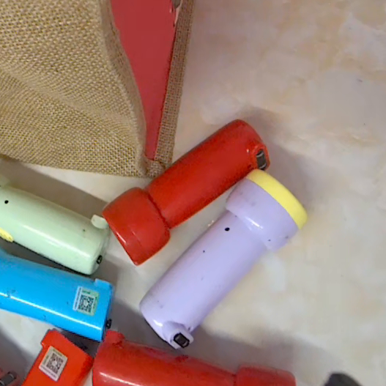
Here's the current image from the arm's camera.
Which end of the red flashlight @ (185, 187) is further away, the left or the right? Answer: Right
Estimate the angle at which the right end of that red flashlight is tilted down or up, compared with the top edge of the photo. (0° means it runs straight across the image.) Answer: 37 degrees up
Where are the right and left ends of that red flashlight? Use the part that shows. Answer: (257, 133) and (116, 239)
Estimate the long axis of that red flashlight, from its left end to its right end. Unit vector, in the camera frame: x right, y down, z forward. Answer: x=0.79, y=-0.57, z=0.21
